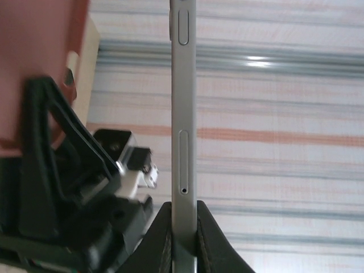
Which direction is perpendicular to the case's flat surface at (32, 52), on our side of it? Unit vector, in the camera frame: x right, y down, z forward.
x=0.96, y=0.12, z=-0.24
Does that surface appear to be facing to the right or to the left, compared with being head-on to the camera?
right
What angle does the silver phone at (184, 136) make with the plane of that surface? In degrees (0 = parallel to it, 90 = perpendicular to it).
7°
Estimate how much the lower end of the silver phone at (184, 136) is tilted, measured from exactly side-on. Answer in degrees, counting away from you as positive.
-1
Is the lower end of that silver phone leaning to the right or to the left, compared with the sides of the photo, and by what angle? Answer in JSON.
{"direction": "none", "degrees": 0}
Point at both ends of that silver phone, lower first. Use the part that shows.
(184, 272) and (183, 0)
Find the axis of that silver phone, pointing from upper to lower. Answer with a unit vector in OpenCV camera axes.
x=0.00, y=1.00, z=-0.02
